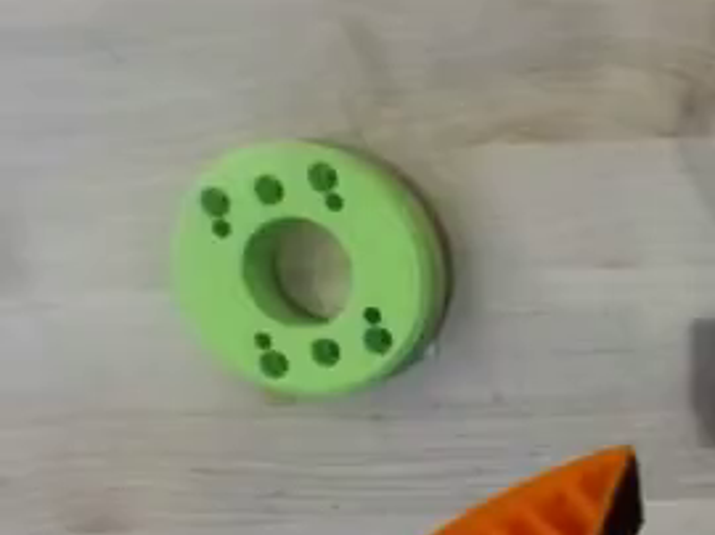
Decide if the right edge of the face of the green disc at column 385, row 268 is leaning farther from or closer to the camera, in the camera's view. closer
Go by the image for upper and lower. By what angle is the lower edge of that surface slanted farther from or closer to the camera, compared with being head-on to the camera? farther by 3 deg
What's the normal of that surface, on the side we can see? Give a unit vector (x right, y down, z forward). x=-0.41, y=0.05, z=-0.91
